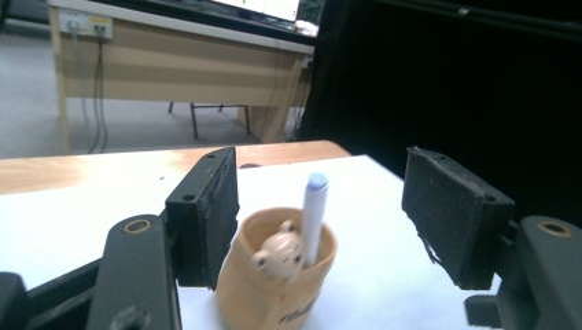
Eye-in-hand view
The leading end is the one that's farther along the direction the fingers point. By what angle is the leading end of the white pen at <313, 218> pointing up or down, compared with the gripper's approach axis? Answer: 71 degrees down
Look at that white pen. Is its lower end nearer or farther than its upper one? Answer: farther
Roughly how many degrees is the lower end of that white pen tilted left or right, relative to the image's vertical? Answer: 6 degrees left
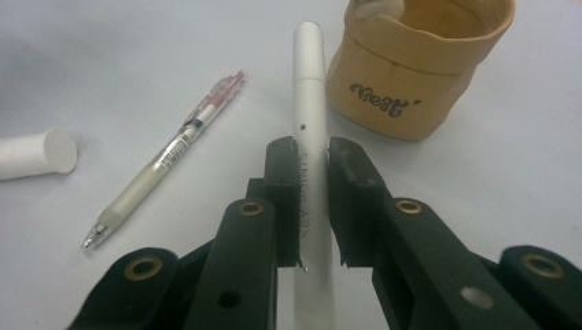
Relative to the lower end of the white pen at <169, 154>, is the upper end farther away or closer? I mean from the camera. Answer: farther away
